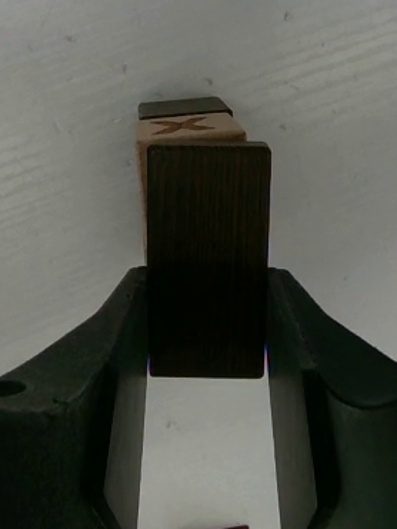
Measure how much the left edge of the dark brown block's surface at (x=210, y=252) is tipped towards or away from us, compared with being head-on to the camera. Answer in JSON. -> {"direction": "away", "degrees": 1}
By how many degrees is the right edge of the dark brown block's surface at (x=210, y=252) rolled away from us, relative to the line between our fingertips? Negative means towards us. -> 0
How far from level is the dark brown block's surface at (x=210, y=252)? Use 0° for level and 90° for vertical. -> 10°
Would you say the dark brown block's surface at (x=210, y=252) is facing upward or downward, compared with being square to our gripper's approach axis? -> up
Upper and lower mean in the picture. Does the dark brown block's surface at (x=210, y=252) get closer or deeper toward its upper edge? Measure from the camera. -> closer
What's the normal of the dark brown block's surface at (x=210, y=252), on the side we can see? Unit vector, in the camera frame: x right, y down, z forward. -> [-0.04, 0.34, -0.94]
